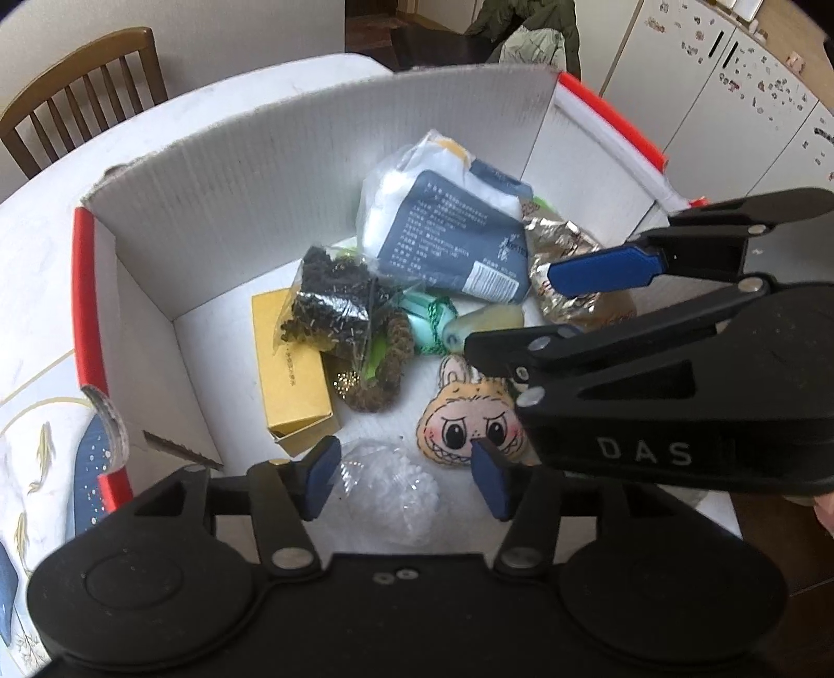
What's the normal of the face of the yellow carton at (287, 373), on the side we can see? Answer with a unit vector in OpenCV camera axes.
(0.08, -0.42, -0.91)
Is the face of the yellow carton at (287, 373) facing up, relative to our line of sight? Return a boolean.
true
